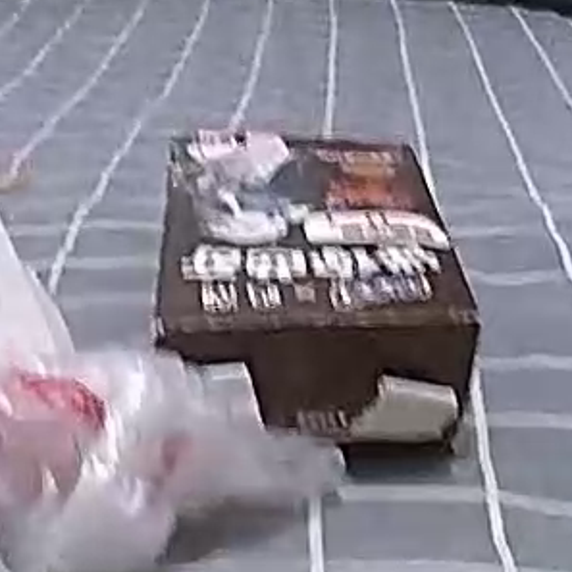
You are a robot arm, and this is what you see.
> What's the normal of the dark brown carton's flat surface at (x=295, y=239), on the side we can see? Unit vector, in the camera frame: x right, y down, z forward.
x=0.00, y=-0.88, z=-0.47
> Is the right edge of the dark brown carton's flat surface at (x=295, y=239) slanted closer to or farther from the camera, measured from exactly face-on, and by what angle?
0 deg
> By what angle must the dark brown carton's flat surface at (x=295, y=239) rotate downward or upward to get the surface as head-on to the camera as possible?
turn it downward by 64 deg
